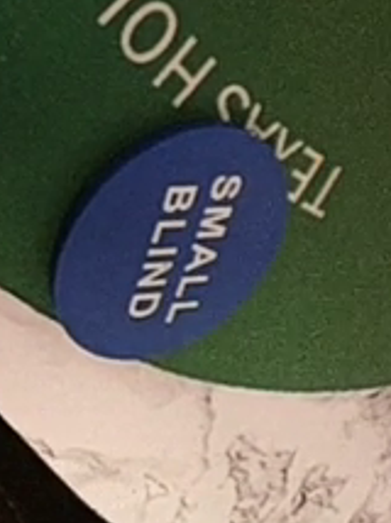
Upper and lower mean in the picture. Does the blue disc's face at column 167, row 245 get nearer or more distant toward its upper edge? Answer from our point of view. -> Nearer
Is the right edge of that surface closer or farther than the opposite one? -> Farther
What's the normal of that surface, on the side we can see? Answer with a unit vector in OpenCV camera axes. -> (0.50, 0.53, -0.69)
